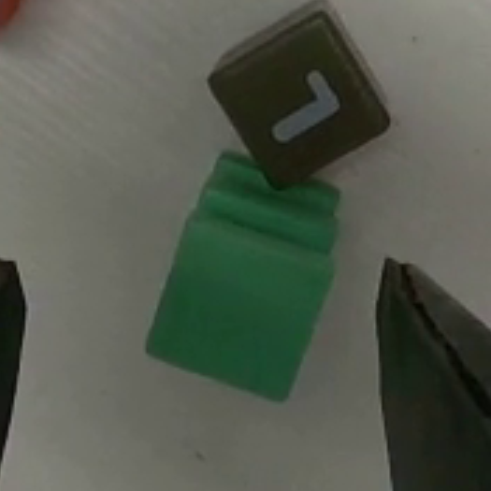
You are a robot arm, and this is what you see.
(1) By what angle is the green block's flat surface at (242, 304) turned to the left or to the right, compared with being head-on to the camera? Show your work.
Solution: Normal (right, down, forward): x=-0.10, y=0.28, z=-0.96
Result: to the left by 6°
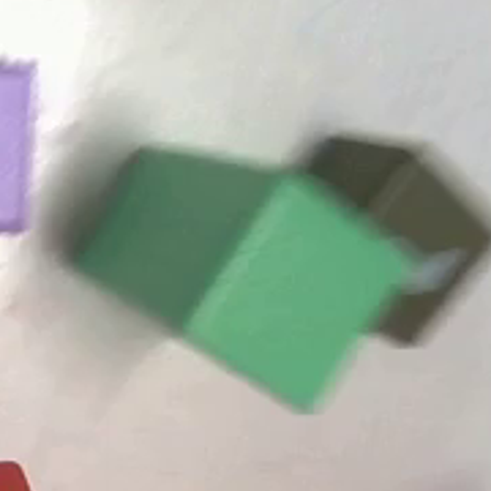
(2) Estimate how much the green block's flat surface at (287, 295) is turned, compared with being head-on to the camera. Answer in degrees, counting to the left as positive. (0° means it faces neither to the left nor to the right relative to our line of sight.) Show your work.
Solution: Normal (right, down, forward): x=0.43, y=0.15, z=-0.89
Result: -28
